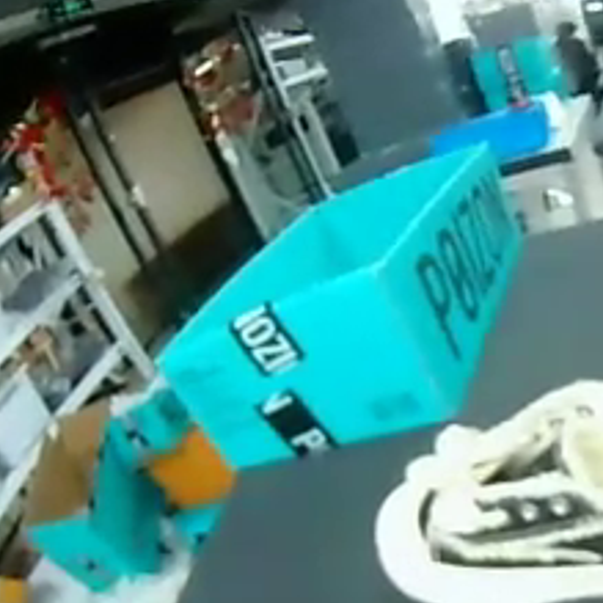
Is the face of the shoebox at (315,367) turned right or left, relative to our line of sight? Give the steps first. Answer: Normal (right, down, forward): x=-0.41, y=0.48, z=-0.78
Result: left
